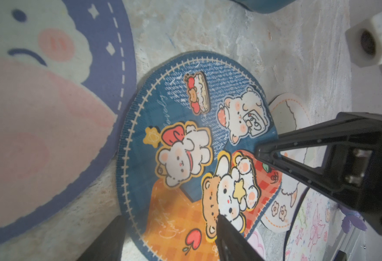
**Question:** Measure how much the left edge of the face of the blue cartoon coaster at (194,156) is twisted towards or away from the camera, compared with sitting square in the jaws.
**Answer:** 29 degrees towards the camera.

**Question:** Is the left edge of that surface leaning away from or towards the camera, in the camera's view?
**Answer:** Towards the camera.

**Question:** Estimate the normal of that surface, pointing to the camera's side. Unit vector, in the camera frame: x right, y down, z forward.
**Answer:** [0.58, 0.02, -0.81]

